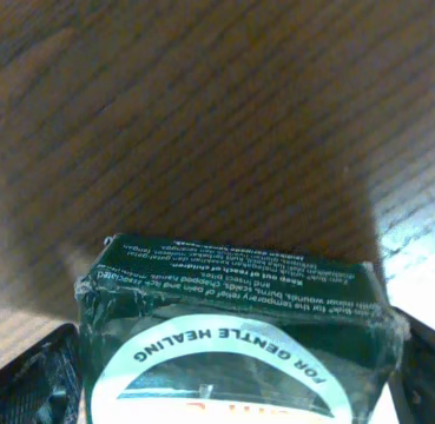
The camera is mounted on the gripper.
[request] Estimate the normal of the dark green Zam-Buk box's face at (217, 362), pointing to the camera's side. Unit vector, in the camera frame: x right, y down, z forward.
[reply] x=-0.07, y=0.26, z=-0.96
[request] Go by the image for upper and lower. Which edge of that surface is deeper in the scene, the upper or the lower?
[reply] The lower edge.
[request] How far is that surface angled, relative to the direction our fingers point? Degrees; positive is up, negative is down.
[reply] 10
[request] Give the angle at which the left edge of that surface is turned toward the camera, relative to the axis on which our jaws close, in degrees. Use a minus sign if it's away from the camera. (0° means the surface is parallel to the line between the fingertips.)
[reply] -3
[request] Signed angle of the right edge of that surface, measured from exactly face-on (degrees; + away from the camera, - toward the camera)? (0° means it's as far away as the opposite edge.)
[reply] -5
